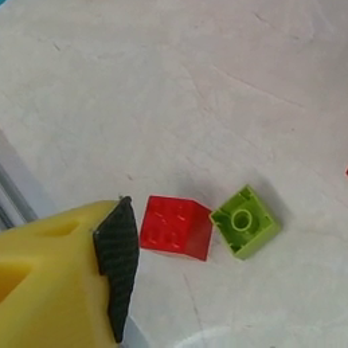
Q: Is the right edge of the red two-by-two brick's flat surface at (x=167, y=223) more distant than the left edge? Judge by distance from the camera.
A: Nope
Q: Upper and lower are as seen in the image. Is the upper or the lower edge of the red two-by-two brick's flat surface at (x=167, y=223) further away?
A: Upper
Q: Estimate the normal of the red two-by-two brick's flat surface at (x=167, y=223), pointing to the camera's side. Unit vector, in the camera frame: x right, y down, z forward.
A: (-0.36, -0.26, -0.90)
